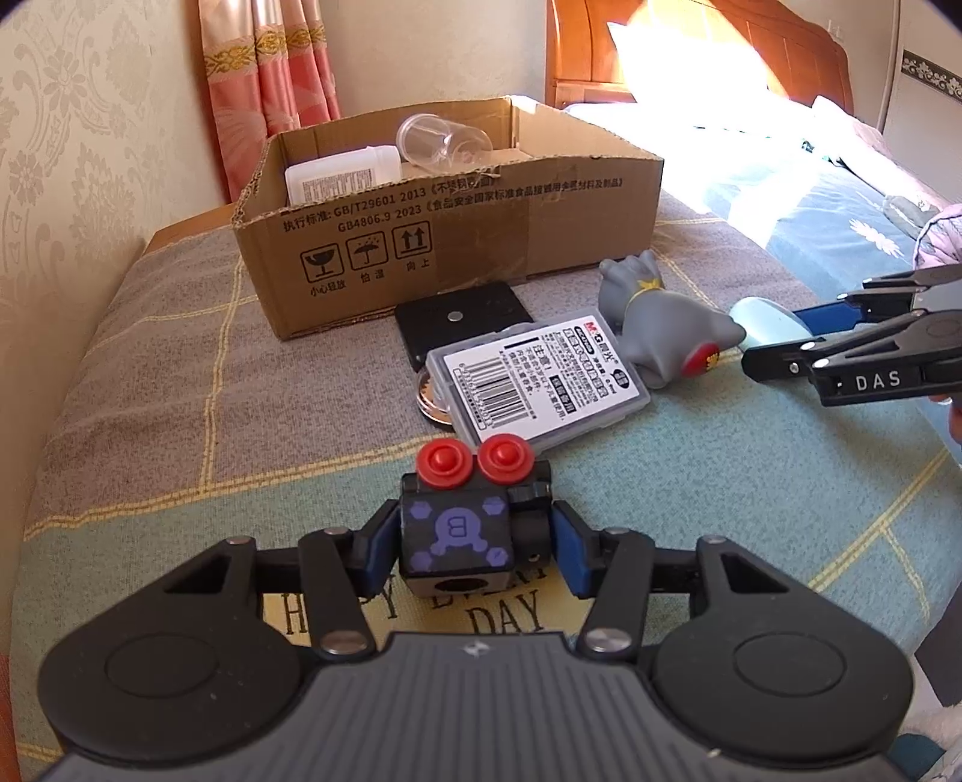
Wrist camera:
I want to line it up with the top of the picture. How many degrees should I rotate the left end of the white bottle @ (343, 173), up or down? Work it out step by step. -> Ends: left (286, 189); right (400, 160)
Result: Turn it 14° up
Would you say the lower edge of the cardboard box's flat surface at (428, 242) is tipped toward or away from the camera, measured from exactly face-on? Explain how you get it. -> Normal (right, down, forward): (0.34, 0.69, -0.64)
Result: Away from the camera
